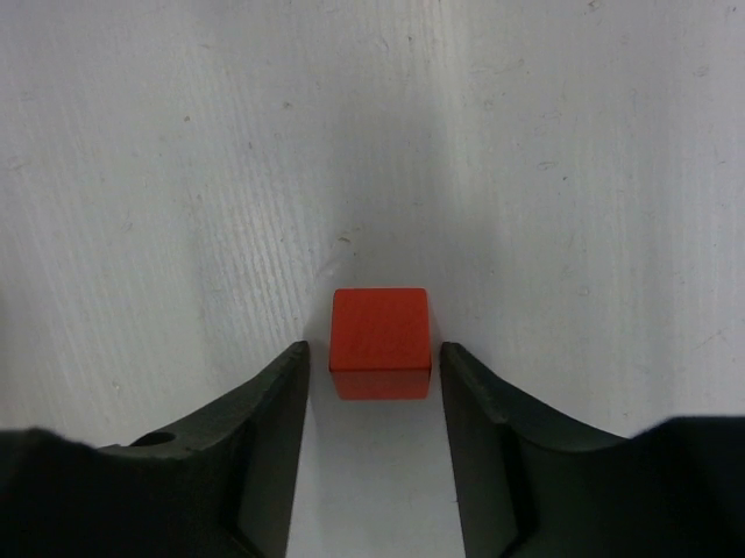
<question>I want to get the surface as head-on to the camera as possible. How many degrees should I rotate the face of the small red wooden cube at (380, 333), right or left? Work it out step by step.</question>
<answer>Normal (right, down, forward): x=-0.07, y=-0.46, z=-0.89
Result: turn it right by 4 degrees</answer>
